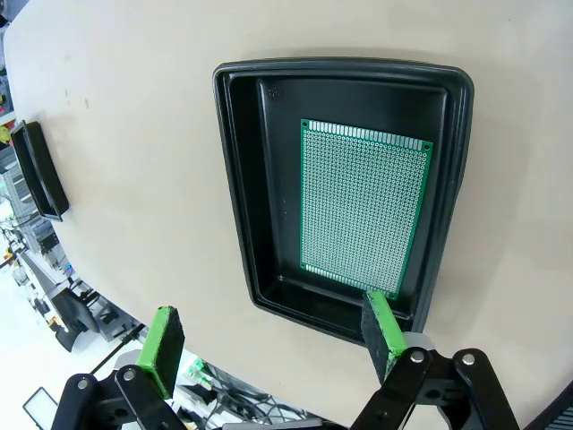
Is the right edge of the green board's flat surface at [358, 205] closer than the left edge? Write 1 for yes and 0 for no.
1
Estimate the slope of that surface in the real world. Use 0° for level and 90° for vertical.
1 deg
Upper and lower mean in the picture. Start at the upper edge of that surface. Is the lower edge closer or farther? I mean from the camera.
farther
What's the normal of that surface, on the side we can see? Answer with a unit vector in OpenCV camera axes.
[-0.50, 0.47, -0.73]
